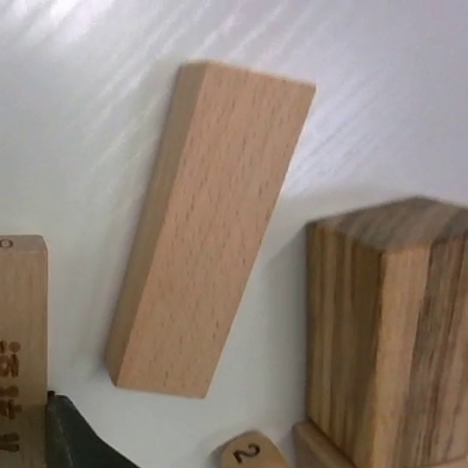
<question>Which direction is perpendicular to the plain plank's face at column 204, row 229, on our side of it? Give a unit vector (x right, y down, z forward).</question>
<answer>x=0.37, y=0.22, z=-0.90</answer>
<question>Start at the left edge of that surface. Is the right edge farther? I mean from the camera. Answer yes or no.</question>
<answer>yes</answer>
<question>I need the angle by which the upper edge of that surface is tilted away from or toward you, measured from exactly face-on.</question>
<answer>13° toward</answer>
